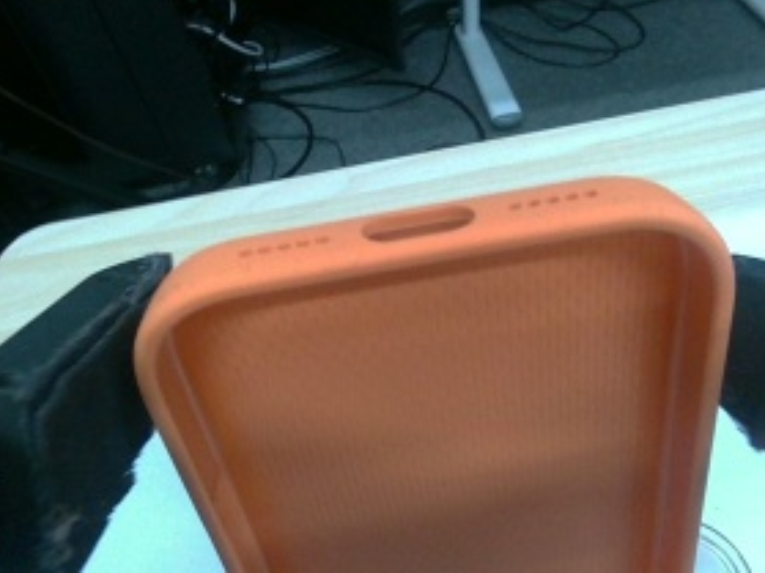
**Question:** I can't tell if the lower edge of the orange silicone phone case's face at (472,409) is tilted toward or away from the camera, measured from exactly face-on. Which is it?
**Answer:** Away from the camera.

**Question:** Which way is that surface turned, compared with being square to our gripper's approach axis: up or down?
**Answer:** Down.

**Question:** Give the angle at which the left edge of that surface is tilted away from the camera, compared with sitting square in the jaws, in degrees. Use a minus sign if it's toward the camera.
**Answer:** -4

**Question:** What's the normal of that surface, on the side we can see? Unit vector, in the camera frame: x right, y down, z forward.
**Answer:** x=0.05, y=0.53, z=-0.85

